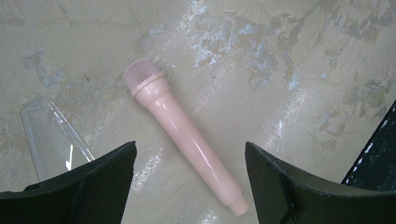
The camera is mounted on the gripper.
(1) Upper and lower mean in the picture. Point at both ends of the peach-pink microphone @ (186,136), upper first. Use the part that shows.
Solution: (131,63) and (244,213)
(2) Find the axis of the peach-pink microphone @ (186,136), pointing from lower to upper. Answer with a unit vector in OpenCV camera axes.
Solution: [-0.59, -0.80, -0.06]
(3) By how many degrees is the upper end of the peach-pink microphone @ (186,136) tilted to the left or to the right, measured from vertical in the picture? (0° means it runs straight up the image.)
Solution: left by 37 degrees
